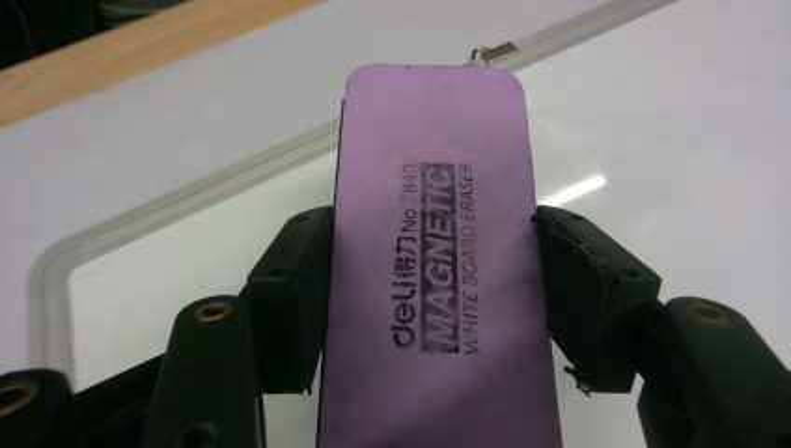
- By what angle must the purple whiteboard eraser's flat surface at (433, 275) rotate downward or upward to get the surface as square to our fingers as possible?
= turn it 38° downward
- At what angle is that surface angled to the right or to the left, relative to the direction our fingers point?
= 1° to the right
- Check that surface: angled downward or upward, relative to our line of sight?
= upward
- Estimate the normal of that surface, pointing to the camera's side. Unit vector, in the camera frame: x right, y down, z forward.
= [0.01, -0.35, -0.94]
